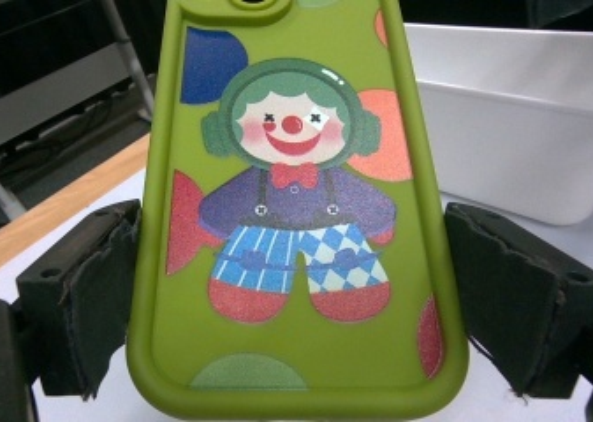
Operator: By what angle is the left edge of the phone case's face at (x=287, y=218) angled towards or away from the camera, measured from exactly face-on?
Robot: 5° towards the camera.
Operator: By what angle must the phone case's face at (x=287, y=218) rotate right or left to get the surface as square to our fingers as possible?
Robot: Turn it 1° left.
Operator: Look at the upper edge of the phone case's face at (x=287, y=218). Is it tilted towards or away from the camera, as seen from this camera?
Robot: Away from the camera.
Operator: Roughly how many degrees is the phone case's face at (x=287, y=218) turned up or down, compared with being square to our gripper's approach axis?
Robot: 39° up.
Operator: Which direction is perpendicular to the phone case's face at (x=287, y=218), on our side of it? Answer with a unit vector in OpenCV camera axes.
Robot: x=0.11, y=-0.37, z=-0.92
